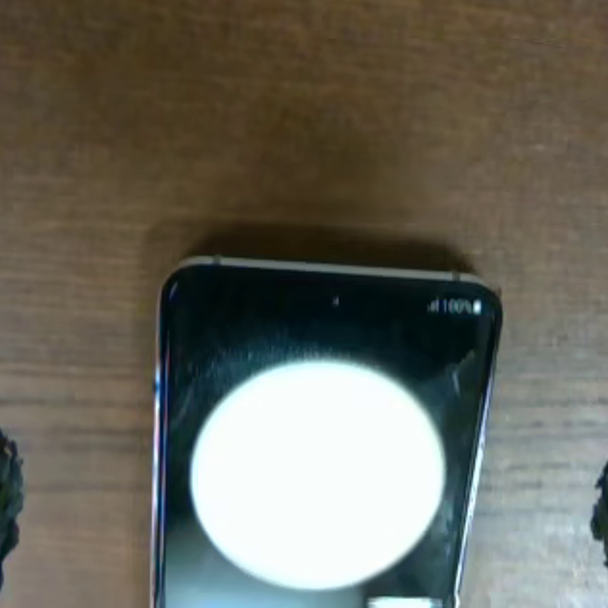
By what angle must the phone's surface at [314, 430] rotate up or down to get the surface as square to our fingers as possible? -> turn it 15 deg down
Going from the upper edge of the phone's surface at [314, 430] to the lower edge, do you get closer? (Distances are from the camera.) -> no
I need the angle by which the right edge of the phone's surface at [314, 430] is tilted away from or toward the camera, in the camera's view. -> 4 deg away from the camera
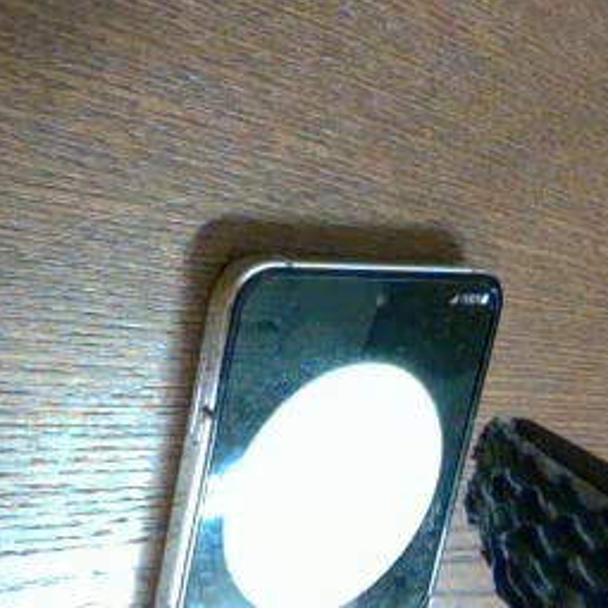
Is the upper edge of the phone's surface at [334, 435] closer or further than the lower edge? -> closer
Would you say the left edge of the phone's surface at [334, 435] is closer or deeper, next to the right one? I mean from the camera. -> closer
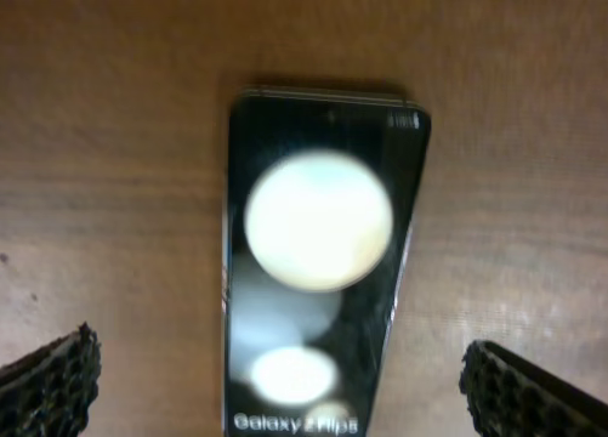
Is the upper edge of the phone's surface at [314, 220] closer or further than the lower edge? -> closer
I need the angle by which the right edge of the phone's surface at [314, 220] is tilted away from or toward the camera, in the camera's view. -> 5 deg away from the camera
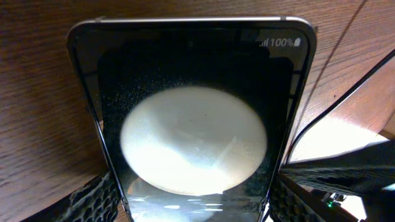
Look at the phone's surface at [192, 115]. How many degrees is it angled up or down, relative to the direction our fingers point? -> 4 deg down
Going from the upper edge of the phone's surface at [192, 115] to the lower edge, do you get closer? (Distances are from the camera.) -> no
